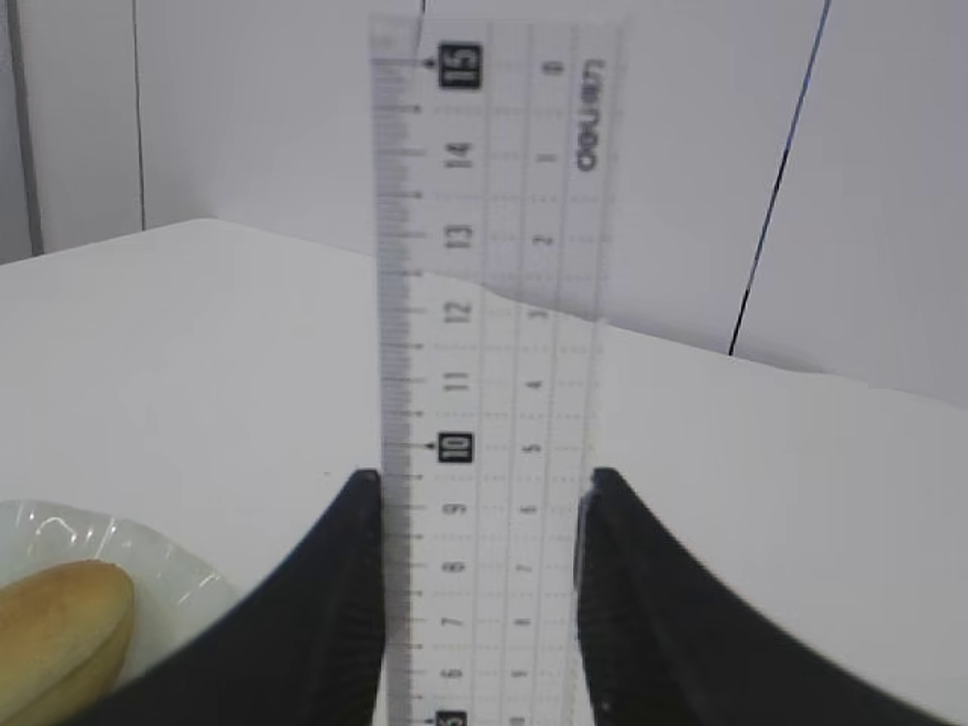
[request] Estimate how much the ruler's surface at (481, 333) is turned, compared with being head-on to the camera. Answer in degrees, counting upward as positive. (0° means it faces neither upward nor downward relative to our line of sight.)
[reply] -20
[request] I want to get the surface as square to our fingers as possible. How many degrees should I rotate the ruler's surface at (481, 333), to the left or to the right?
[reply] turn it 1° right
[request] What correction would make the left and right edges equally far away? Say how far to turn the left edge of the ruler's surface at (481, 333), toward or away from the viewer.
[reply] 0°
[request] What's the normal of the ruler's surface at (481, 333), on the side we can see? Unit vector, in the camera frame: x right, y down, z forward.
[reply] [0.00, 0.37, -0.93]
